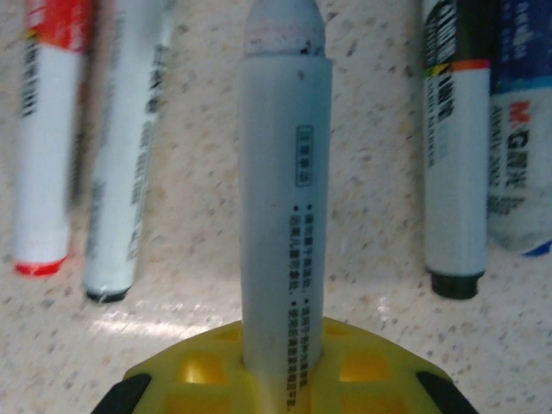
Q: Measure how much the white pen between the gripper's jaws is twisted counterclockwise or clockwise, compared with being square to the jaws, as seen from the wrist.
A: 0 degrees
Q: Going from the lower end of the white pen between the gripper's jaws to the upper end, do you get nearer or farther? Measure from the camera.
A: nearer
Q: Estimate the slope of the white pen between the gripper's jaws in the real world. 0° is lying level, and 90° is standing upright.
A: 0 degrees
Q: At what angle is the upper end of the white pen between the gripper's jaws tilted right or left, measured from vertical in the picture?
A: 0 degrees
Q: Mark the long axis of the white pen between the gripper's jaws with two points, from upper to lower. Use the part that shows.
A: x=282, y=0 and x=283, y=410
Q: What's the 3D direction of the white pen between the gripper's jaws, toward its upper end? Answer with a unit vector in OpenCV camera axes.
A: (-0.01, -0.98, -0.22)
